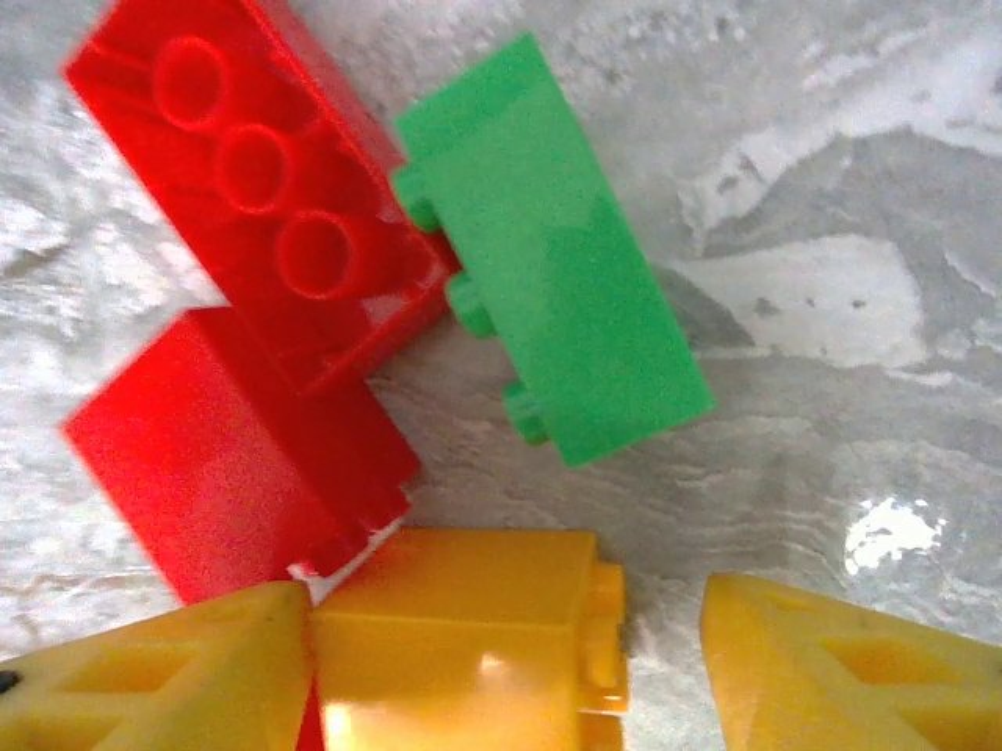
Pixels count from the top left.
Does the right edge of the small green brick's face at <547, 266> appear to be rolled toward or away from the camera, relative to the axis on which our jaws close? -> toward the camera
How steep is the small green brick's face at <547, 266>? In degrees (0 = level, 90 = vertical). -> 1 degree
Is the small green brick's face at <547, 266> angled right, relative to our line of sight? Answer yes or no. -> no
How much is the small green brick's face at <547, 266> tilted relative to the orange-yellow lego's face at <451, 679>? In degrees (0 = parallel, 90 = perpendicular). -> 3 degrees
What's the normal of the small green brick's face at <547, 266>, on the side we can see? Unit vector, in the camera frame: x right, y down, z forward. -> x=-0.23, y=0.14, z=-0.96
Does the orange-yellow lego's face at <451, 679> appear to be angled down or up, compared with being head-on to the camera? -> down
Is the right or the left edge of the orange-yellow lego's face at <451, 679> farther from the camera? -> the left edge
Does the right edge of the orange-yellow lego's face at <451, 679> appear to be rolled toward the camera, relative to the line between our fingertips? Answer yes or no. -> yes
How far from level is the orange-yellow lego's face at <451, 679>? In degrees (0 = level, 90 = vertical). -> 3 degrees
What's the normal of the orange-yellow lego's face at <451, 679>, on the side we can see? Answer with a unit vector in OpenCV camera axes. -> x=-0.25, y=0.10, z=-0.96
